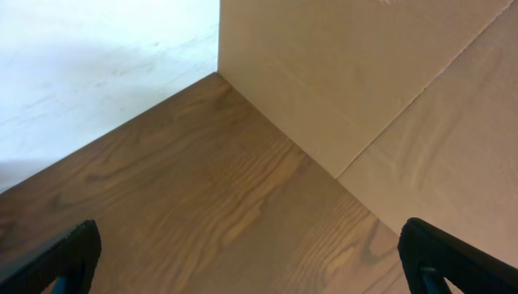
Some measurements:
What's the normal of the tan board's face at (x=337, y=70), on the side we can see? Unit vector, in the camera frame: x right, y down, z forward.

x=-0.71, y=0.55, z=-0.43

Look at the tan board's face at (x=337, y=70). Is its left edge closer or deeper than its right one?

Deeper

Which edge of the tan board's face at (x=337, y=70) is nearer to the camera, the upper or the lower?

Upper

